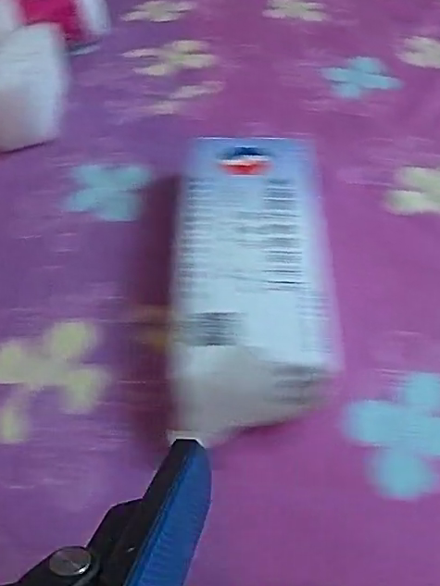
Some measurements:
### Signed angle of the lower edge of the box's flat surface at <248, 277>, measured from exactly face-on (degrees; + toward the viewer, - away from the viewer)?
39

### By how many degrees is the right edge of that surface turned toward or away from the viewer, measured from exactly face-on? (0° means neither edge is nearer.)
2 degrees toward.

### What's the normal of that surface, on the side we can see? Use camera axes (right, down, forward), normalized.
(-0.07, -0.61, -0.79)

